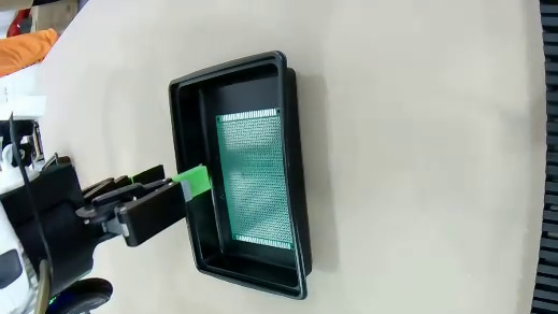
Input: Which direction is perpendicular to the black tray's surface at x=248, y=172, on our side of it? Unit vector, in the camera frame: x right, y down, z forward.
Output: (-0.64, 0.16, -0.75)
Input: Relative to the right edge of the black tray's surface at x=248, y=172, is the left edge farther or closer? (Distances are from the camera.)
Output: farther
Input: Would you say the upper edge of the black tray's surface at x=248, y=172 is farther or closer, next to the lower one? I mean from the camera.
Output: closer
